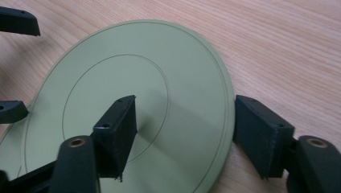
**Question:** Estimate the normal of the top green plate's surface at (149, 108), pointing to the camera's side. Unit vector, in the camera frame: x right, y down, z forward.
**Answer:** x=-0.24, y=-0.37, z=-0.90

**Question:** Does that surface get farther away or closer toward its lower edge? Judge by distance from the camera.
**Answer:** Closer

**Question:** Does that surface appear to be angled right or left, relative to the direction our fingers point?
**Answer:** Left

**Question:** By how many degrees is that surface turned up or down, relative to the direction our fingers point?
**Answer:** Up by 40 degrees

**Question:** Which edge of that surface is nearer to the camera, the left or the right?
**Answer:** The right edge

